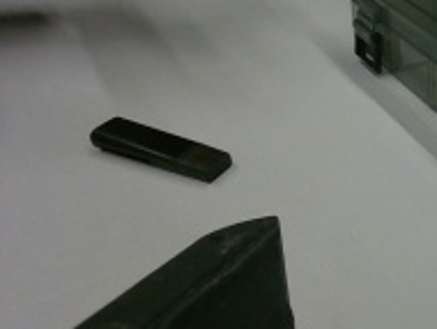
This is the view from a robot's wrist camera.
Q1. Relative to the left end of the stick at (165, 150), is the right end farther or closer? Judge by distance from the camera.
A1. Closer.

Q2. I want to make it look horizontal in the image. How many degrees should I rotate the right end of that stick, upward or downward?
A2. Turn it upward by 18 degrees.

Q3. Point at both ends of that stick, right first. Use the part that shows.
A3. (228, 171) and (93, 127)

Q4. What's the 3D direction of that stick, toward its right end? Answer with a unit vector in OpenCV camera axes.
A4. x=0.78, y=0.27, z=-0.57

